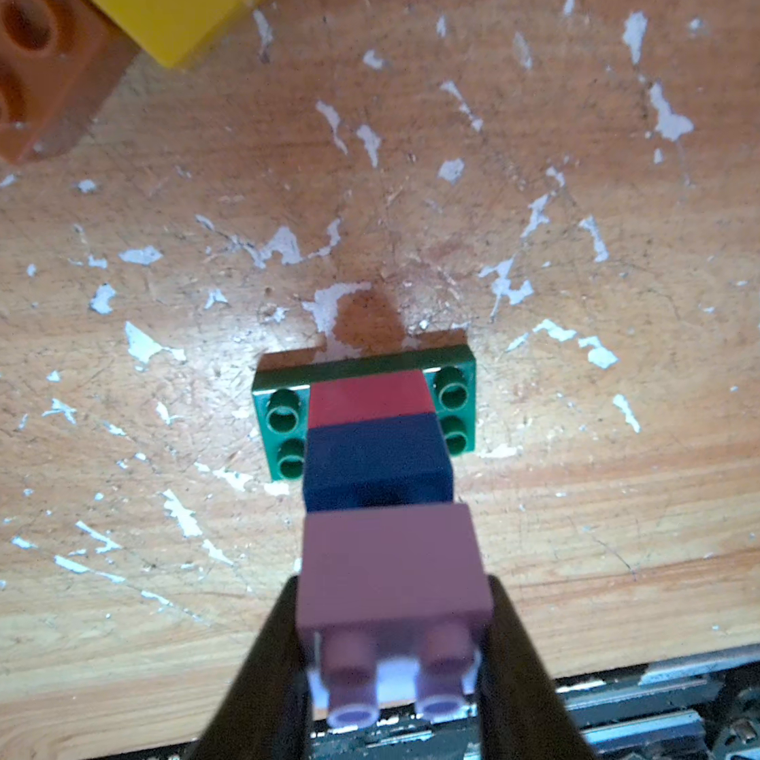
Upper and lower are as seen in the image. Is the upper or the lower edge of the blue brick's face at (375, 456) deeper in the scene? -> The upper edge
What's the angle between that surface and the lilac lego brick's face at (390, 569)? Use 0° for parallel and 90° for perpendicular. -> 6°
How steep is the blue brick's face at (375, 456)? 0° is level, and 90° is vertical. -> 86°
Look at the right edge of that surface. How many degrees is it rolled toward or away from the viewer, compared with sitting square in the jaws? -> 4° toward the viewer
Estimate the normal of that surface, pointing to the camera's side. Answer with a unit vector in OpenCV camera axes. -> x=-0.08, y=-0.80, z=-0.59
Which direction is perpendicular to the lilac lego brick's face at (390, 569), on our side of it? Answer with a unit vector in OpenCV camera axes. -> x=-0.04, y=-0.75, z=-0.66
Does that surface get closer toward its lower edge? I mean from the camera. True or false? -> True
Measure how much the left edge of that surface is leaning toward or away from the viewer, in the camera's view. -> 2° away from the viewer
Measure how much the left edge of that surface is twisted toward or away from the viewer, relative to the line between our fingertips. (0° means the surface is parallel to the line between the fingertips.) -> 2° away from the viewer
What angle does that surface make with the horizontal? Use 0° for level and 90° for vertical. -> 80°
